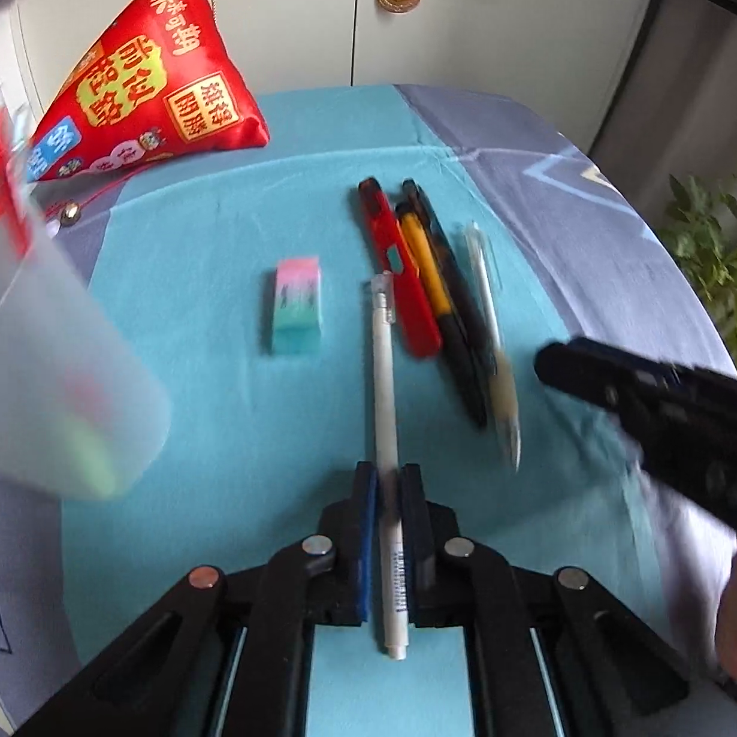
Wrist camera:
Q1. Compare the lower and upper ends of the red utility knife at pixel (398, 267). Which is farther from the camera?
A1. The upper end.

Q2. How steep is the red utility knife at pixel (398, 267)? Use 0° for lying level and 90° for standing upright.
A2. 1°.

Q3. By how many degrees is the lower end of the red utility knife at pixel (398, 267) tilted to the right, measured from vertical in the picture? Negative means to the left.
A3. 20

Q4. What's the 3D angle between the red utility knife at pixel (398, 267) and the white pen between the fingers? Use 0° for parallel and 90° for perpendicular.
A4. 12°.

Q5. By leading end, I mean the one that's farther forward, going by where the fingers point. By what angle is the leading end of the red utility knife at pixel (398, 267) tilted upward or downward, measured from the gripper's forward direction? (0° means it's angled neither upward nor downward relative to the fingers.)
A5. 51° upward.

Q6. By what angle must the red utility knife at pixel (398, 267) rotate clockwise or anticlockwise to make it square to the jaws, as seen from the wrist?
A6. Turn it 19° clockwise.

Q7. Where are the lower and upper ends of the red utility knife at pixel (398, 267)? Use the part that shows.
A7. (430, 356) and (365, 179)

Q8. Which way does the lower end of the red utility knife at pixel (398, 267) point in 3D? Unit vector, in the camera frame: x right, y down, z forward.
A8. x=0.23, y=0.87, z=-0.44

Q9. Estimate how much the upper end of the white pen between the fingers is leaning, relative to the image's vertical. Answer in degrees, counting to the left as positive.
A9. 3

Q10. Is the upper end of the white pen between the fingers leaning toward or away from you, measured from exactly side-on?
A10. Away from me.

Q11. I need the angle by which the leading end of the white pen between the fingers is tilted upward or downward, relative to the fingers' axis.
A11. 48° upward.

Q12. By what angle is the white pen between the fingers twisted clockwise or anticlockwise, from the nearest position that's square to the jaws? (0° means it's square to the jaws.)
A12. 4° anticlockwise.

